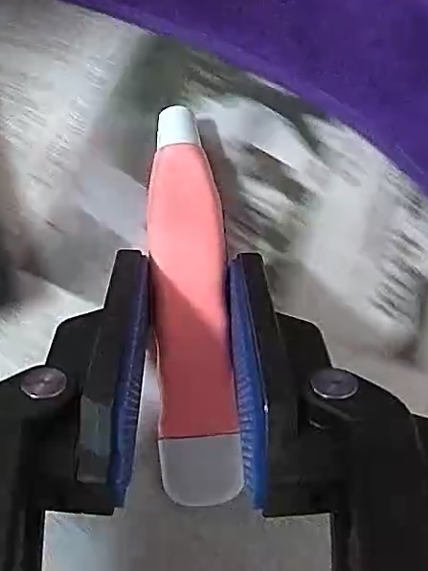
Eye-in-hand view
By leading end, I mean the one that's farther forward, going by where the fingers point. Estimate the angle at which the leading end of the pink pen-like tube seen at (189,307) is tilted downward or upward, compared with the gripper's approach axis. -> Upward by 39 degrees.
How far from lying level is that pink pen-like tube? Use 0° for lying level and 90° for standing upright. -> 5 degrees.
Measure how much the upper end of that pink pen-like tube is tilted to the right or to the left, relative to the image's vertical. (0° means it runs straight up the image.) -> To the left by 2 degrees.
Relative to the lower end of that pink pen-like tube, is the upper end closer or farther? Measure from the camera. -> Farther.
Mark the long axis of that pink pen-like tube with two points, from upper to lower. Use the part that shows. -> (180,106) and (198,505)
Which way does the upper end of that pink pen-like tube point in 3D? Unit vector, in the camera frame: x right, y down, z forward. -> (-0.06, -0.94, 0.33)
